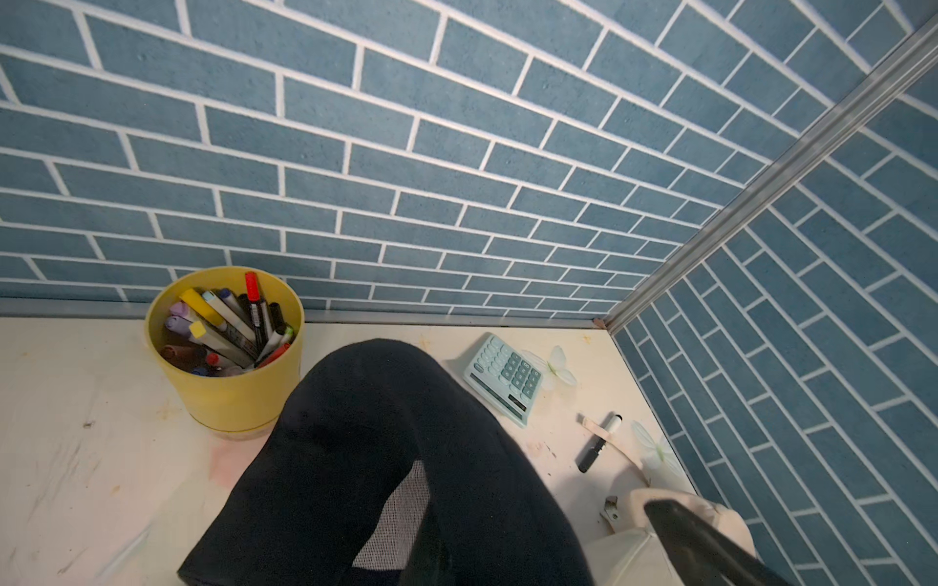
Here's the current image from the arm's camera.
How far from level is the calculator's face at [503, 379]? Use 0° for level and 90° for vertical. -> 8°
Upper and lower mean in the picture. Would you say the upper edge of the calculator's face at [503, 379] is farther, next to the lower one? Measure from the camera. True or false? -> true
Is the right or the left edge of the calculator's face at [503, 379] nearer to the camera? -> left
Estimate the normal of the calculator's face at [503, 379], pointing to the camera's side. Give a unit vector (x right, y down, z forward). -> [0.48, -0.68, -0.56]
